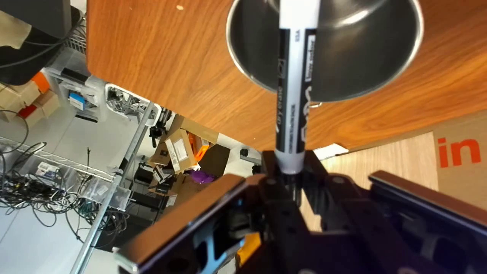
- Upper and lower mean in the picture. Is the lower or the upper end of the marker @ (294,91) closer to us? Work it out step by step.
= Ends: upper (301,0); lower (288,174)
Axis, lower to upper (right, down, forward): (-0.01, -0.89, -0.46)
Result: upper
